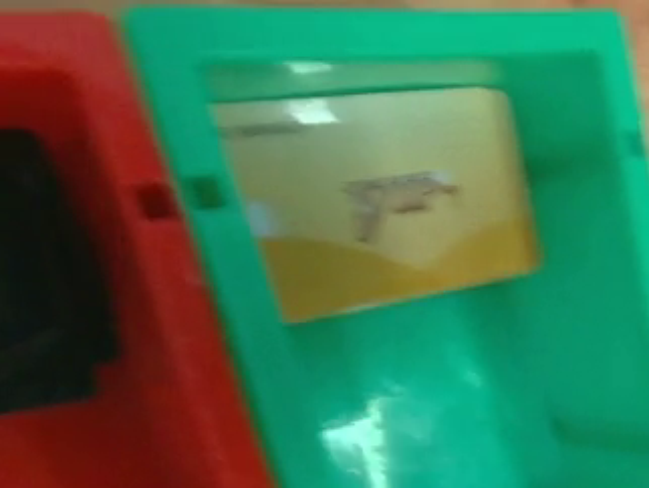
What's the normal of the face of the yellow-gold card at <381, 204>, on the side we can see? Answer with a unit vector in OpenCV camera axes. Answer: (0.30, -0.05, -0.95)
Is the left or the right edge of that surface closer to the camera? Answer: Left.
